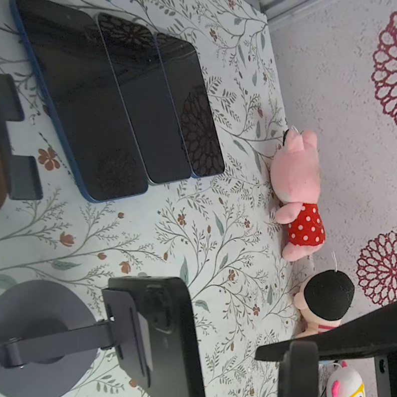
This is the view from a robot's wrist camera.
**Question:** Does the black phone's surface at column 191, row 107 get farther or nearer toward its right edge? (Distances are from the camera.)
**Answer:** farther

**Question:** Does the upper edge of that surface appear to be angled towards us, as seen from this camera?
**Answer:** no

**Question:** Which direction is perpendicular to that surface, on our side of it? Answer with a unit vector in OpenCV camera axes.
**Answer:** [0.74, -0.20, -0.64]

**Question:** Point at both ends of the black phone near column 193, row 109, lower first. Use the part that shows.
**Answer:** column 210, row 176 and column 173, row 30

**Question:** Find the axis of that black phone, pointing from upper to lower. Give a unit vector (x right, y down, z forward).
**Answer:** [0.24, 0.97, -0.02]

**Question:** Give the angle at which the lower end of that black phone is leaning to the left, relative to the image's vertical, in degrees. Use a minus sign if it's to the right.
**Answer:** -14

